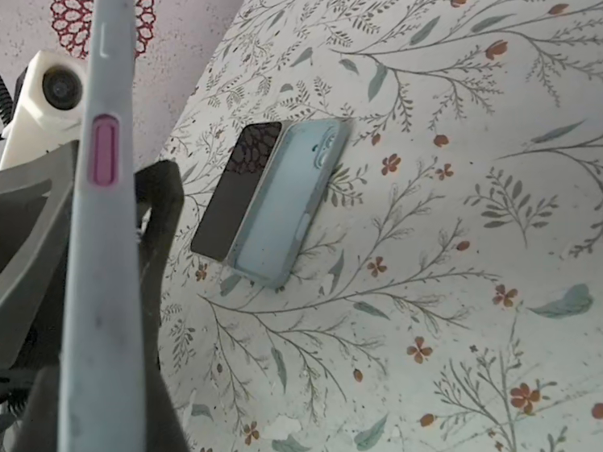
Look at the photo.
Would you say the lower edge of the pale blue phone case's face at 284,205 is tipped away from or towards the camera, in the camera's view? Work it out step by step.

Normal (right, down, forward): [-0.65, -0.47, -0.60]
Result: towards the camera

